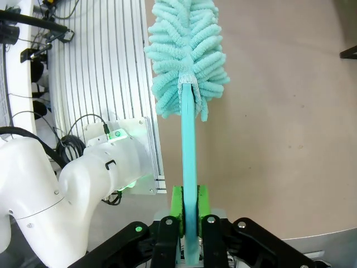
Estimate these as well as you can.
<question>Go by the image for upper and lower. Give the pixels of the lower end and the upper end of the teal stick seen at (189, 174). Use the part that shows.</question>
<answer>(191, 264) and (186, 83)</answer>
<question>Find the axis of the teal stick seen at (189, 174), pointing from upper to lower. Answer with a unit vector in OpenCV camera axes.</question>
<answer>(0.03, 0.99, -0.14)</answer>
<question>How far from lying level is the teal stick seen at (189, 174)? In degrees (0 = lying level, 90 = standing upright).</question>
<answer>17°</answer>
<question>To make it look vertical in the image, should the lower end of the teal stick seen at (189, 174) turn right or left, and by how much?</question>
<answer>turn it 2° left</answer>
